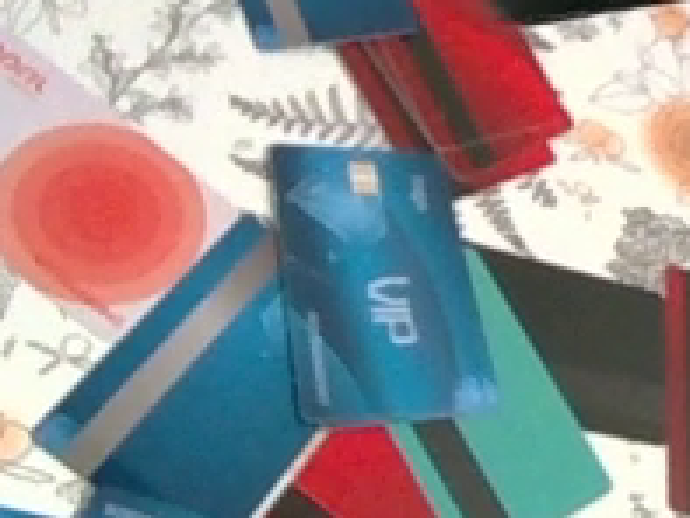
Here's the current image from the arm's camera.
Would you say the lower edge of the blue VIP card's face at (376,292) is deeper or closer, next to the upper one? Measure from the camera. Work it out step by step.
Normal (right, down, forward): [0.37, -0.45, -0.81]
Result: closer
